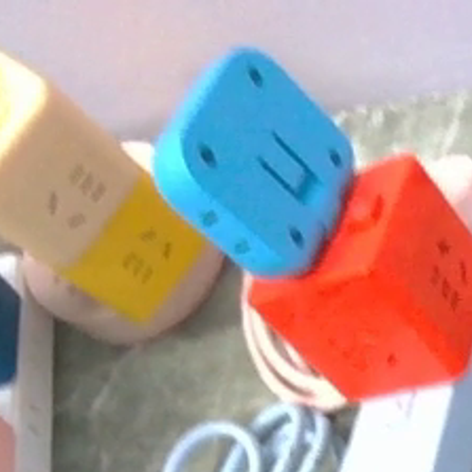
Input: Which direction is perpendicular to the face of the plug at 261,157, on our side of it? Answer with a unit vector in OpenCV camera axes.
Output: [0.59, -0.38, -0.71]
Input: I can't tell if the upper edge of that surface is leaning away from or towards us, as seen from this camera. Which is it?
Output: Away
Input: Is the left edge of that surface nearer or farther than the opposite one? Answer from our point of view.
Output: Nearer
